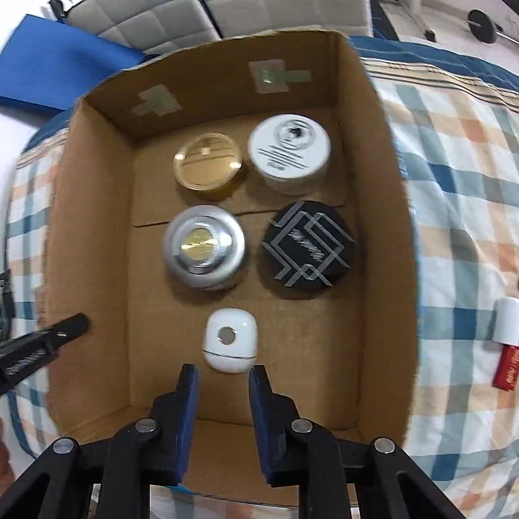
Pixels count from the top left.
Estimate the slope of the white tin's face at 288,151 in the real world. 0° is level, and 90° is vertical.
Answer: 2 degrees
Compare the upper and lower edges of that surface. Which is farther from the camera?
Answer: upper
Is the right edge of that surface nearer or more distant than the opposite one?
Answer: nearer
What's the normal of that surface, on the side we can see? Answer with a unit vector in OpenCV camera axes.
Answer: x=-0.23, y=-0.15, z=-0.96
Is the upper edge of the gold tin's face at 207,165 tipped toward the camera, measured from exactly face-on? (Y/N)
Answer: N
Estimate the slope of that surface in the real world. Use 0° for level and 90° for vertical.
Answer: 0 degrees
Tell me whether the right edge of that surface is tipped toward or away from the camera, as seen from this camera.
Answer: toward
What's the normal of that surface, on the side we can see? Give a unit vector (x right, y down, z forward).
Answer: x=-0.19, y=-0.13, z=-0.97
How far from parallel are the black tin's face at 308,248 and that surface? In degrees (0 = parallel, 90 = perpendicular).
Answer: 6 degrees
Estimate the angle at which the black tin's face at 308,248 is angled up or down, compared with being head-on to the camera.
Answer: up by 7 degrees
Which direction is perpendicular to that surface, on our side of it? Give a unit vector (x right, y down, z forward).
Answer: x=-0.28, y=-0.08, z=-0.96
